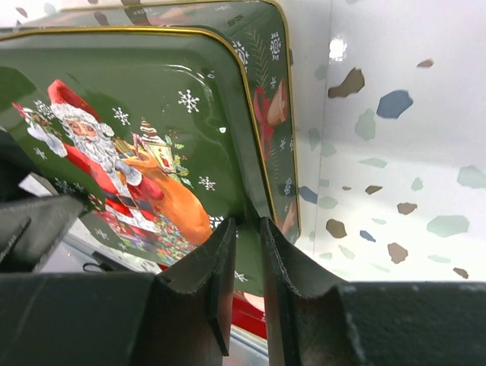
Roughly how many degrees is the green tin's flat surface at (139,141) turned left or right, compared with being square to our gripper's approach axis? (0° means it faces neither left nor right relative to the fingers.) 24° left
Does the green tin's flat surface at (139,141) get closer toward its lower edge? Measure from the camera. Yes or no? no
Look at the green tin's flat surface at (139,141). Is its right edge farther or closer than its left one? closer
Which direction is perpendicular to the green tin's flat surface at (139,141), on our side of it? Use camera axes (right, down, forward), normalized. [-0.42, 0.66, -0.62]
